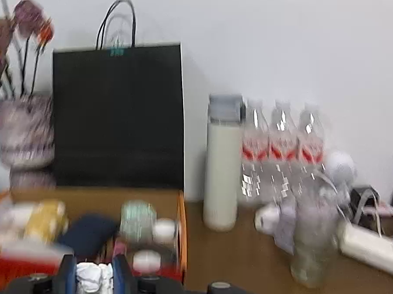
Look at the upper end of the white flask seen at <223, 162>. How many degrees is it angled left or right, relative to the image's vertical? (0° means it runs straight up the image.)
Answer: right by 5°
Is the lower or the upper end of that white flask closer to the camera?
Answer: the upper end
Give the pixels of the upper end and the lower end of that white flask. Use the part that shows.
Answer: <228, 94> and <215, 231>
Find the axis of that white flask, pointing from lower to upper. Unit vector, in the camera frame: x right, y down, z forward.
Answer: (0.06, -0.97, -0.23)
